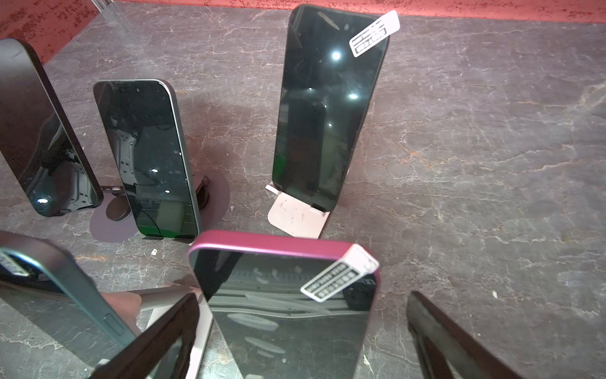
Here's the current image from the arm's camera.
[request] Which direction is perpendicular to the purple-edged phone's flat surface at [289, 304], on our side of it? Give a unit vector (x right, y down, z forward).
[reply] (-0.12, 0.56, -0.82)
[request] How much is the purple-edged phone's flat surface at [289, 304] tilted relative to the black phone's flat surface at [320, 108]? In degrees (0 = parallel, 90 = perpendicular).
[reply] 19°
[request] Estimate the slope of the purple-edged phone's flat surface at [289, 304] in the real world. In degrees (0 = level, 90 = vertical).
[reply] 60°
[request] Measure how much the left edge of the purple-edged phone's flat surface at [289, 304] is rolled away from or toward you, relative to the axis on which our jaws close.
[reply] Away from me by 7°
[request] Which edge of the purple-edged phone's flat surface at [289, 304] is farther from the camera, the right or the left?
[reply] The left edge
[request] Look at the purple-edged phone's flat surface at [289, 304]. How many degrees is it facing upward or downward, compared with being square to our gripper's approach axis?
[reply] Downward by 7°
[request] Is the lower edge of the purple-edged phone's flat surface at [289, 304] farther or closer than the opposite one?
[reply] Farther
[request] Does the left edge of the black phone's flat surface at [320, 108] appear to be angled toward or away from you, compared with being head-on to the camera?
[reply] Away from me
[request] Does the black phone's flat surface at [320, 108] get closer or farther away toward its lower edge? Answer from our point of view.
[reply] Farther away
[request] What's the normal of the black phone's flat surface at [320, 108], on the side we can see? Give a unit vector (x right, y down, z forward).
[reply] (-0.43, 0.45, -0.78)
